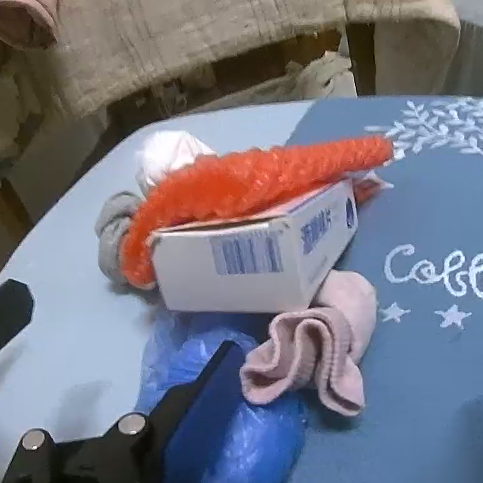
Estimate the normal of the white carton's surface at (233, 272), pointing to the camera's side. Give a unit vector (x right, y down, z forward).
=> x=-0.44, y=0.27, z=-0.86
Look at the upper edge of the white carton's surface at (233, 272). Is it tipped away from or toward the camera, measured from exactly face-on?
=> Toward.
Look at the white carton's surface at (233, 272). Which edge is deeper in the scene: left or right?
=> Left.
